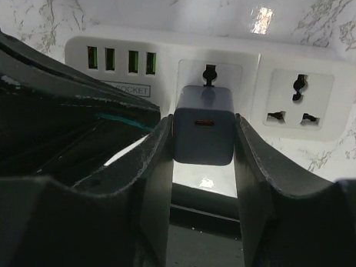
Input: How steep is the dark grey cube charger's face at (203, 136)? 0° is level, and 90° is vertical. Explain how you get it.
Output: Normal (right, down, forward): (-0.09, 0.38, -0.92)
Up: (-0.10, 0.49, -0.87)
Result: 7°.
